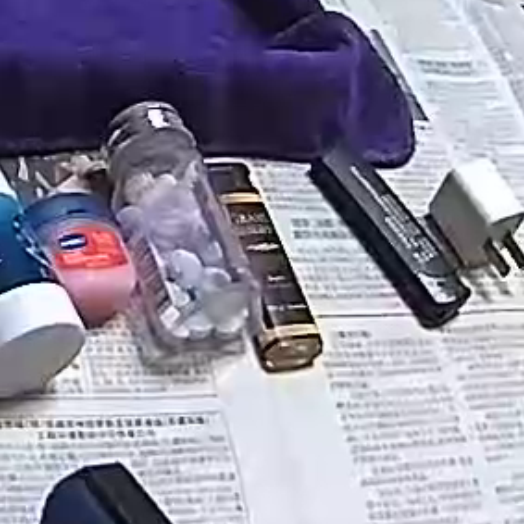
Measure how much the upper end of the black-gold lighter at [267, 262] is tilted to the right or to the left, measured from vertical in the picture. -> left by 19°
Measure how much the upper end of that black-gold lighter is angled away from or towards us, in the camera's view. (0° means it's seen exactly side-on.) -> away by 33°
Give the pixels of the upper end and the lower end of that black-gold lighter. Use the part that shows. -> [228, 156] and [302, 370]
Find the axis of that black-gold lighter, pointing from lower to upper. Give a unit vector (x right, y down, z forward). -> x=-0.30, y=-0.79, z=0.54
